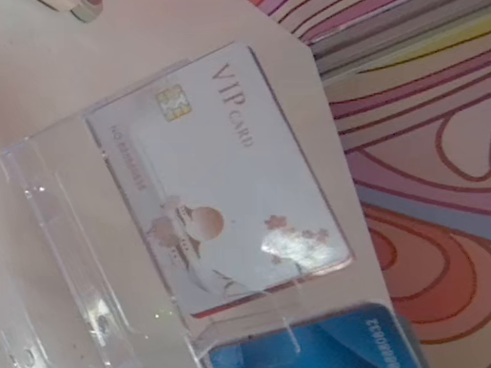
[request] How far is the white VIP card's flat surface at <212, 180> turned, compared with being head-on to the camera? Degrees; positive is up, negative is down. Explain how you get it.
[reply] Normal (right, down, forward): x=0.33, y=0.08, z=-0.94
Result: -5
